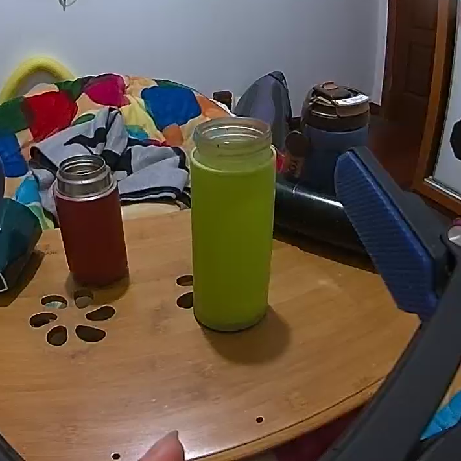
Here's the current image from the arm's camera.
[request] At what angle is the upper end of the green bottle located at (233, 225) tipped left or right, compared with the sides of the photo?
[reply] Right by 2 deg
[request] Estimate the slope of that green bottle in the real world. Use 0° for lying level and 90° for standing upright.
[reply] 88 deg
